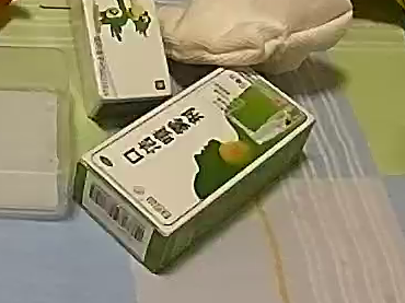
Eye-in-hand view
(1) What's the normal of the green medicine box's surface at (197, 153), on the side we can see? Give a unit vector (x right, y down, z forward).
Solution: [0.23, -0.65, -0.73]
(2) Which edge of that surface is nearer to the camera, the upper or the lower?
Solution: the lower edge
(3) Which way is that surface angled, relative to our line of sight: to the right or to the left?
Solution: to the right
